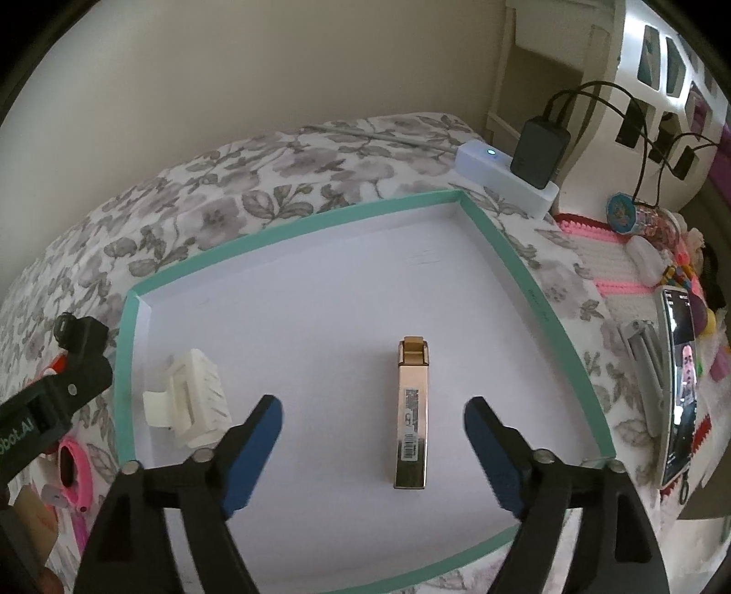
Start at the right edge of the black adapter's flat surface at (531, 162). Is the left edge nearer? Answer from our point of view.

no

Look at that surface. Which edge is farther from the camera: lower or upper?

the lower edge

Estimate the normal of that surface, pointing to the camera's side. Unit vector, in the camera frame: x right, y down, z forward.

x=-0.67, y=0.65, z=-0.35

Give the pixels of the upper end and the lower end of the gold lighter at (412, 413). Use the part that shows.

(413, 336) and (408, 488)

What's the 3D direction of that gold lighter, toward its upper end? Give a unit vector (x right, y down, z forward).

x=0.08, y=-0.84, z=0.53

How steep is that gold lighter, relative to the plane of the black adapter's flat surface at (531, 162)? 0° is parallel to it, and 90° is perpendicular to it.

52°

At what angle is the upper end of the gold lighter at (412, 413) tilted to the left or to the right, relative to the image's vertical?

to the right by 2°

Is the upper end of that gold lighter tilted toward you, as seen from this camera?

no

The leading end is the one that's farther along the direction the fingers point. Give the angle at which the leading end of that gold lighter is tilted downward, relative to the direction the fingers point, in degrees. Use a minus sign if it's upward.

-48

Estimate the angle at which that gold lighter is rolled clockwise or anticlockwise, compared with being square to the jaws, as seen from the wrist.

clockwise by 5°

